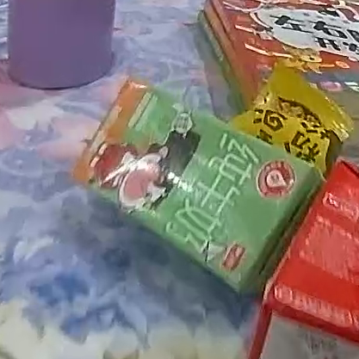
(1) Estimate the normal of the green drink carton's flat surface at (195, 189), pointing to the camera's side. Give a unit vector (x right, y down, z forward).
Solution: (-0.40, -0.29, -0.87)
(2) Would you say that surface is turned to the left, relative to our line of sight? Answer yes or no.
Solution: Yes
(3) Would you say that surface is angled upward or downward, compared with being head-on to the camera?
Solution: Up
